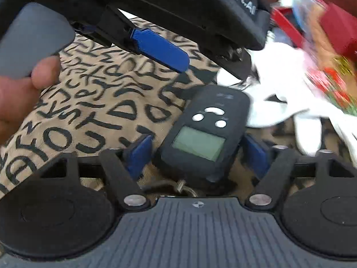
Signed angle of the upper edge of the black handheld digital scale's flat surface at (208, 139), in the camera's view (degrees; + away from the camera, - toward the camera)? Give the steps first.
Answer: Normal (right, down, forward): [-0.19, -0.56, -0.80]
Result: 33
